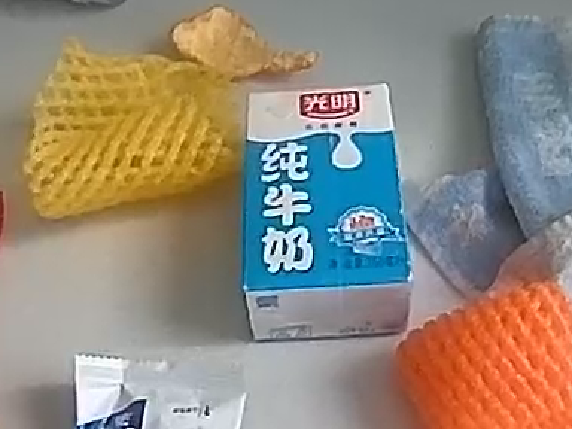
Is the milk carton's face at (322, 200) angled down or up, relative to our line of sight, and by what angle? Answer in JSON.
{"direction": "up", "degrees": 39}
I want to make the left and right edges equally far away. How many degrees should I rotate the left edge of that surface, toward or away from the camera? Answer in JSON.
{"turn": "toward", "degrees": 3}
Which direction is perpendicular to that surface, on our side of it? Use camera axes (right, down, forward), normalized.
[-0.08, -0.61, -0.79]
